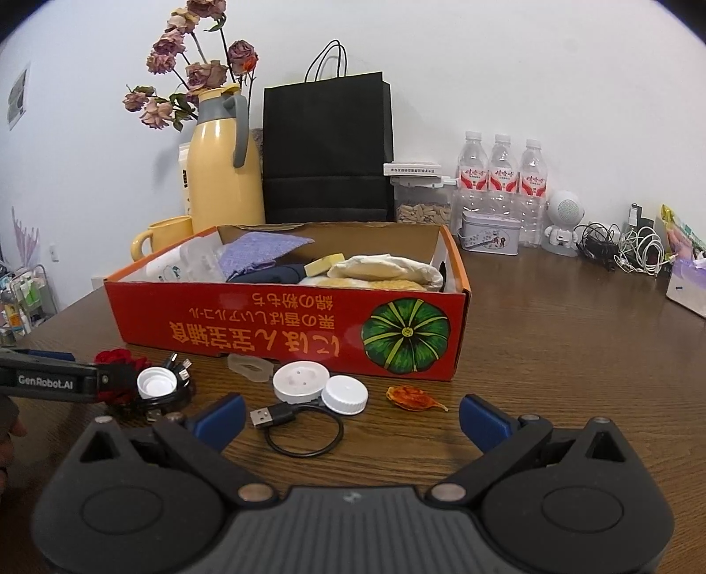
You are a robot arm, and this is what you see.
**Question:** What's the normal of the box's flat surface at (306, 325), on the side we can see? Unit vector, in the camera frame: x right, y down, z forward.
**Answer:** x=-0.18, y=0.40, z=-0.90

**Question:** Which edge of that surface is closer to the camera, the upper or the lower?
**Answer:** upper

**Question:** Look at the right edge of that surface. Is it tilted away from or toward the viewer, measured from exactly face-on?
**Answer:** toward

